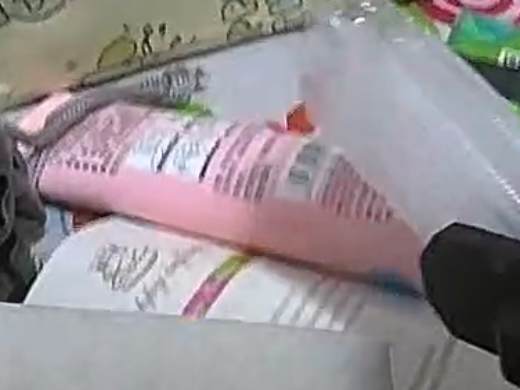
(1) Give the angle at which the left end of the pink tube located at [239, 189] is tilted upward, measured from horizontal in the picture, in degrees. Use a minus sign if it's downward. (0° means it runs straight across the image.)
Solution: 16
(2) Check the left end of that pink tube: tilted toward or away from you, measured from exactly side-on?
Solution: away
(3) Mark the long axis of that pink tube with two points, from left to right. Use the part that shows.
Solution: [48, 134] and [428, 247]
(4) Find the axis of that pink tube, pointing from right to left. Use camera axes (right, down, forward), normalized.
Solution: [-0.89, -0.26, 0.38]
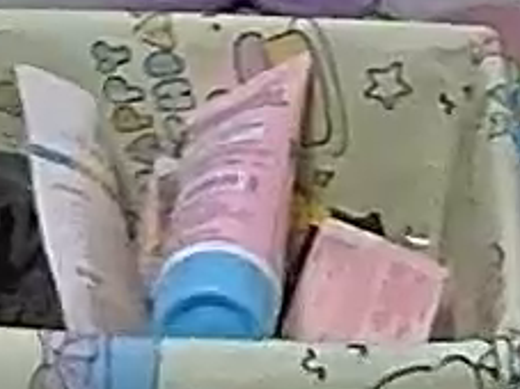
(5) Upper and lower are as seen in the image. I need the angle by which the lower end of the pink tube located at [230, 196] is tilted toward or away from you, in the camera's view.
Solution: toward by 62 degrees
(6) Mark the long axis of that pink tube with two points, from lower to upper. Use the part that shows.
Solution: [198, 347] and [264, 45]
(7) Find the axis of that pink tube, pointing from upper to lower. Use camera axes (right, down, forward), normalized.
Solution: [-0.09, 0.47, -0.88]
